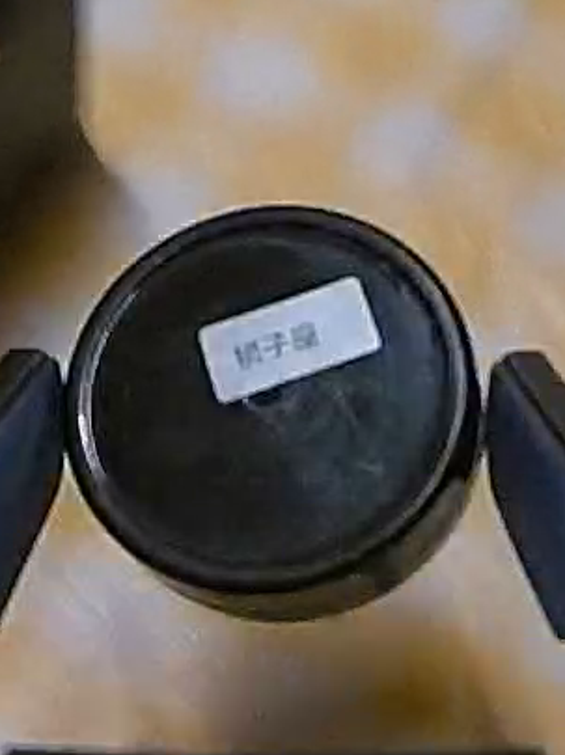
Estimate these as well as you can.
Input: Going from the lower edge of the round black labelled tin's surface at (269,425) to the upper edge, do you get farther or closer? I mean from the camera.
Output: Farther.
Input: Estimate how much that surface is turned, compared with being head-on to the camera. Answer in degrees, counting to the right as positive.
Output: -11
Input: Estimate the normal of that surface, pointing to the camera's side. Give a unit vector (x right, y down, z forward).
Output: x=-0.17, y=-0.34, z=-0.93
